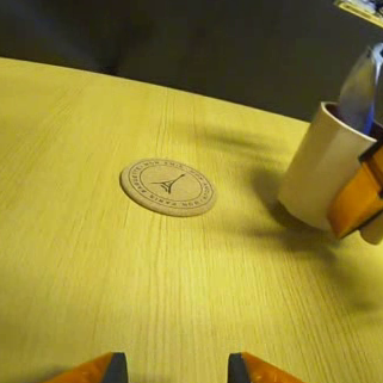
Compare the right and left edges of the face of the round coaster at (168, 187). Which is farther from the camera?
The right edge.
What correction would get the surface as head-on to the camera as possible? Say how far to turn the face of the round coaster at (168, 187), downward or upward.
Turn it 53° downward.
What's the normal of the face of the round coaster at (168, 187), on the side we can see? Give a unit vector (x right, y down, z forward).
(0.27, -0.77, -0.57)
